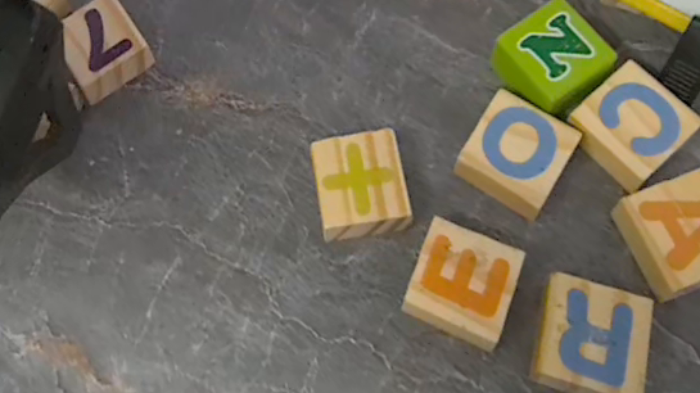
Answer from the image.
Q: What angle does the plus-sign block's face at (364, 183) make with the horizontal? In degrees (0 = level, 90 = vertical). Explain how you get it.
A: Normal (right, down, forward): x=0.02, y=-0.32, z=-0.95
Up: x=0.01, y=-0.35, z=-0.94
Result: 2°
